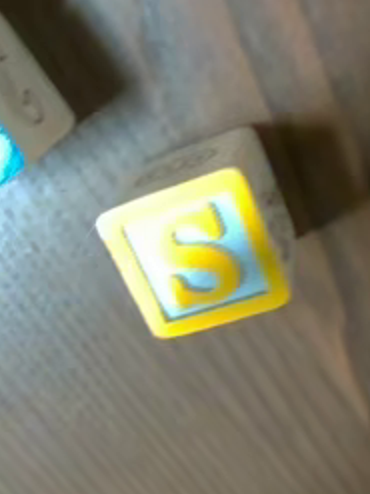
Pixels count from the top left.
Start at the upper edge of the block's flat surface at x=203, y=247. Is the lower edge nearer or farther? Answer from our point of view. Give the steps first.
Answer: Normal (right, down, forward): (-0.16, 0.42, -0.89)
Result: Farther.
